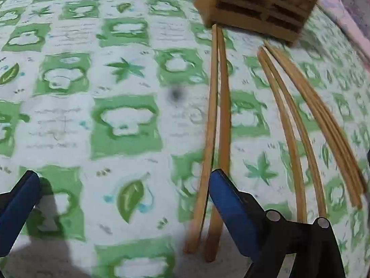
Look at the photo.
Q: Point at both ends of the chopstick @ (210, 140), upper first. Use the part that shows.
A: (213, 24) and (189, 253)
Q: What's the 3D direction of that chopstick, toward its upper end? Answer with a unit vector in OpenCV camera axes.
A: [0.15, -0.87, 0.47]
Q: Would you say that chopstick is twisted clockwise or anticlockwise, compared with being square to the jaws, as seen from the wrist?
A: Clockwise
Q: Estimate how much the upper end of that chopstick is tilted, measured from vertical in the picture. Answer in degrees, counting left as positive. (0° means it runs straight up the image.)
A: -6
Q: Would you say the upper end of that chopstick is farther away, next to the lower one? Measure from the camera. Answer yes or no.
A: Yes
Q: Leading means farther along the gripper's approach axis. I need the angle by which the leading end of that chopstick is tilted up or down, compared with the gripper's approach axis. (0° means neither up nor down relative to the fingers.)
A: Up by 43°
